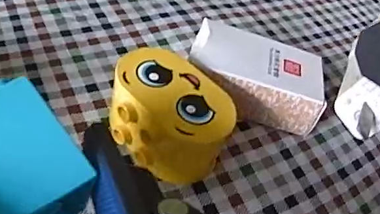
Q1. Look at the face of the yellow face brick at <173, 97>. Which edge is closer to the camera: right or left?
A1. the left edge

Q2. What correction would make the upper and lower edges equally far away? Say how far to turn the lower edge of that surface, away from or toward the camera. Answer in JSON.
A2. {"turn": "away", "degrees": 44}

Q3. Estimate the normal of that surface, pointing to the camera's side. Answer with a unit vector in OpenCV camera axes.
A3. (0.23, -0.66, -0.71)

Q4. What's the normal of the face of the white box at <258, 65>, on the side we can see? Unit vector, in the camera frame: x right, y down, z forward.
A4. (0.24, -0.65, -0.72)

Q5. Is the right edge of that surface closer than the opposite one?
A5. no

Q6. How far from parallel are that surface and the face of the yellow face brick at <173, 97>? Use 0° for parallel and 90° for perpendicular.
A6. 1 degree

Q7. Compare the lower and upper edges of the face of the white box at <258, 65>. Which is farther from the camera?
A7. the upper edge

